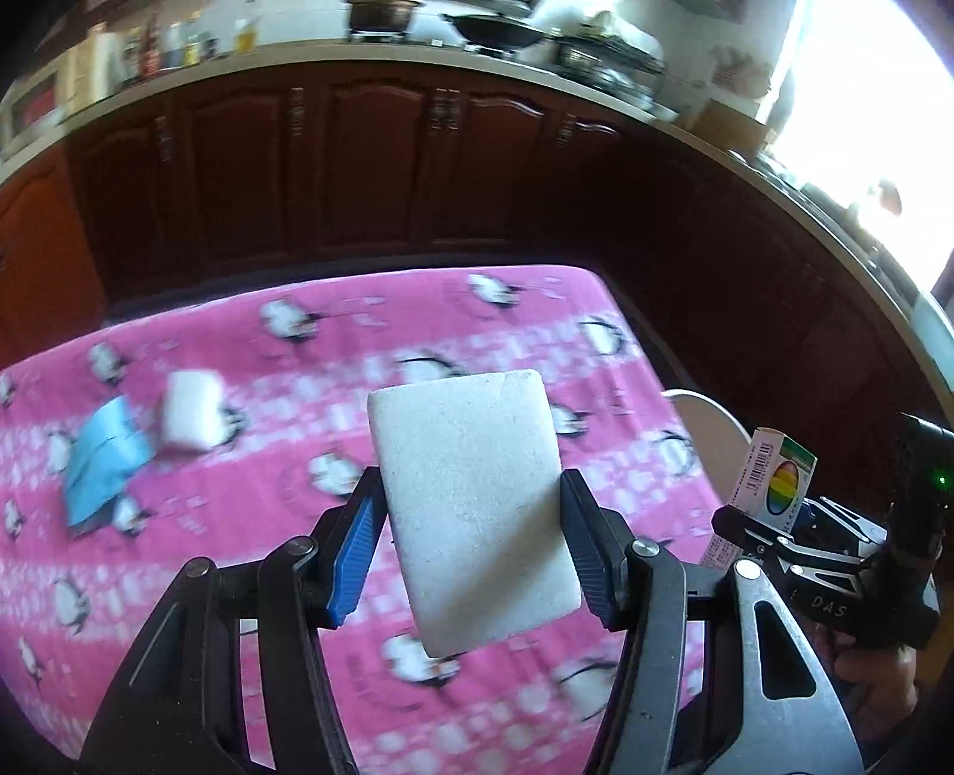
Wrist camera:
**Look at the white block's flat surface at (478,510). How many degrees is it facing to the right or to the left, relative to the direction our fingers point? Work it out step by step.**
Normal (right, down, forward): (0.20, -0.20, -0.96)
Fingers: (-0.02, -0.26, 0.97)
Result: 11 degrees right

